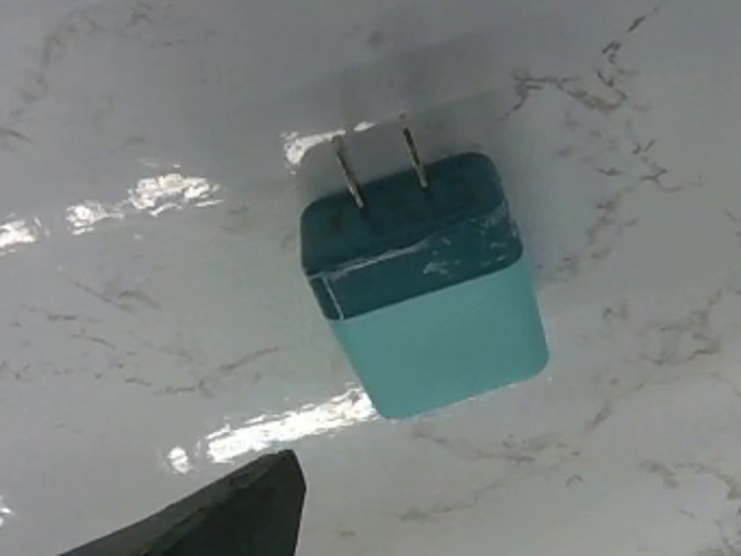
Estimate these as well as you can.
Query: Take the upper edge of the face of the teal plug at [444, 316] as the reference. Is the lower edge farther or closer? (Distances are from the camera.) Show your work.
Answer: Normal (right, down, forward): x=0.07, y=0.55, z=-0.83
Result: Farther
